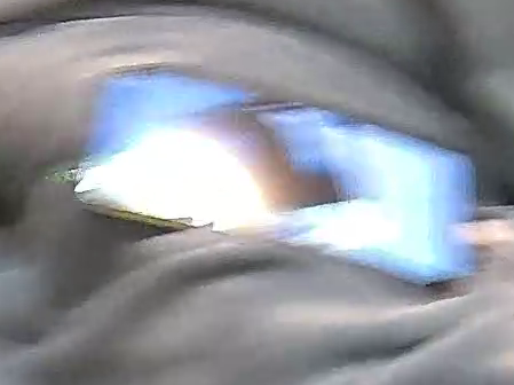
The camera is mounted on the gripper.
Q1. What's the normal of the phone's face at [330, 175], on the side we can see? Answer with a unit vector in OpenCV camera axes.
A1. x=0.07, y=-0.61, z=-0.79

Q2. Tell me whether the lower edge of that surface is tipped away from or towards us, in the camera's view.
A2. towards us

